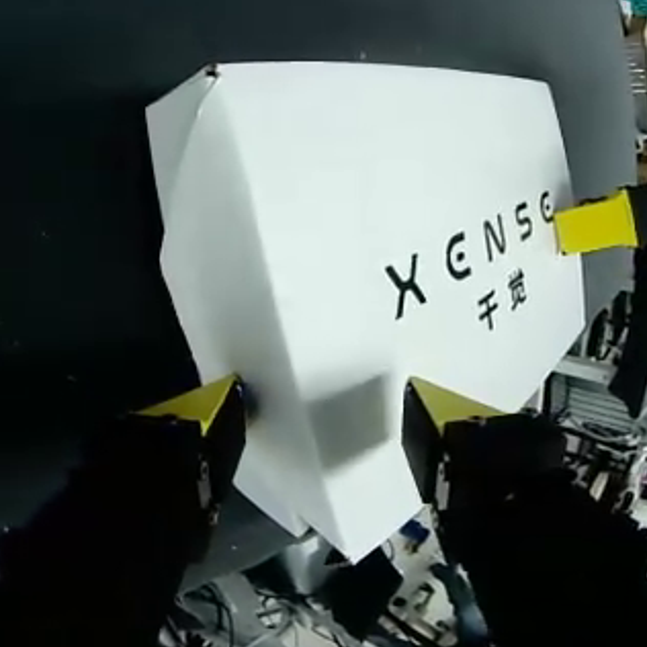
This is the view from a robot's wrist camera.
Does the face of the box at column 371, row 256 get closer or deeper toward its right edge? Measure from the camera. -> deeper
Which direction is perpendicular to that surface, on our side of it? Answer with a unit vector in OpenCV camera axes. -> x=0.61, y=0.12, z=-0.78
